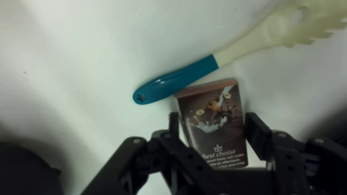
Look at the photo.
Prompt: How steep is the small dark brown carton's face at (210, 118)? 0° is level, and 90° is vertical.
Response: 7 degrees

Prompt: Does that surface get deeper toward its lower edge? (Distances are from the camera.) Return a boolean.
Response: True

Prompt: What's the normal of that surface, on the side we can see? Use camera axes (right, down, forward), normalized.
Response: (-0.04, 0.24, -0.97)

